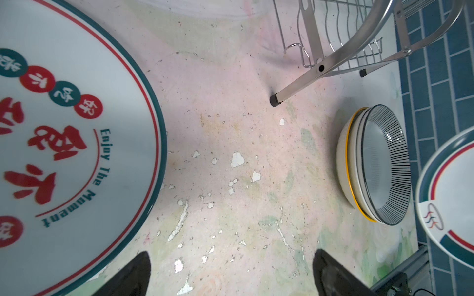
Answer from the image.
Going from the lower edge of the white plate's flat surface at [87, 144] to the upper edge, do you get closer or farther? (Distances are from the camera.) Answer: farther
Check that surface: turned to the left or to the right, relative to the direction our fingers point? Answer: right
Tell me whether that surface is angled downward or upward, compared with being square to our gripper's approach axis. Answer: up
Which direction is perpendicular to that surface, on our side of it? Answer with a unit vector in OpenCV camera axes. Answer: (0.53, -0.15, -0.84)
